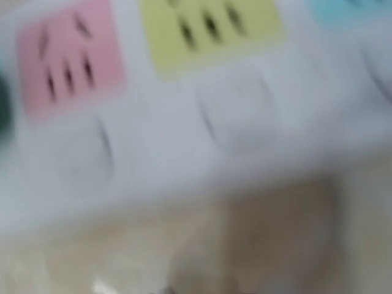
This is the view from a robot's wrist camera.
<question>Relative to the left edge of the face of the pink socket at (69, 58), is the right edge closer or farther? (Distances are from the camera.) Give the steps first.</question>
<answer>Normal (right, down, forward): x=-0.16, y=-0.04, z=-0.99
Result: closer</answer>
